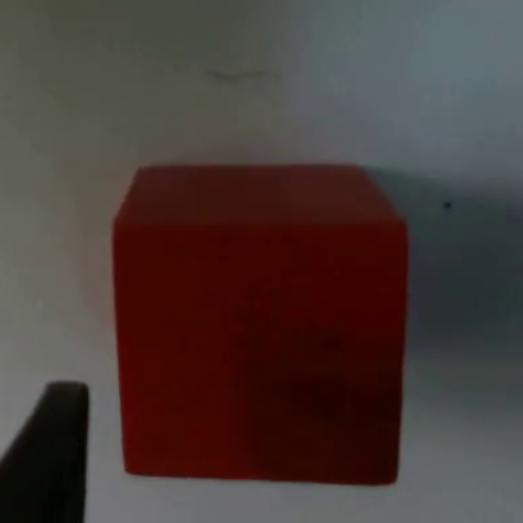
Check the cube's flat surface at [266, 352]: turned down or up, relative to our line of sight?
Down
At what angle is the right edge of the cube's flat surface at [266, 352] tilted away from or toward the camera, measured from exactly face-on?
2 degrees away from the camera
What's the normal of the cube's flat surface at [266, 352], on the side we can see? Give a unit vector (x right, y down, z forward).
[0.04, 0.27, -0.96]
